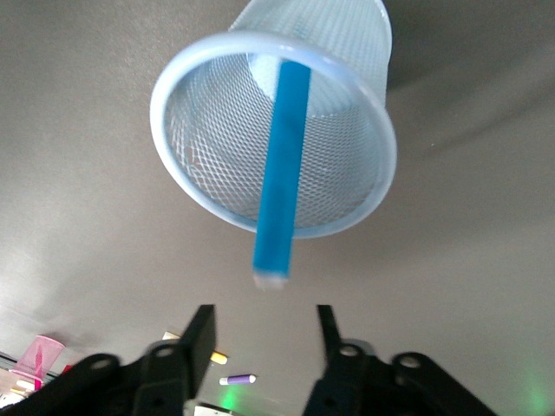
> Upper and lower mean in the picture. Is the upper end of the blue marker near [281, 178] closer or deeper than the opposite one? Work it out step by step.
Ends: upper [296, 62]; lower [267, 288]
Axis, lower to upper (right, down, forward): (0.12, -0.97, 0.21)
Result: Deeper.
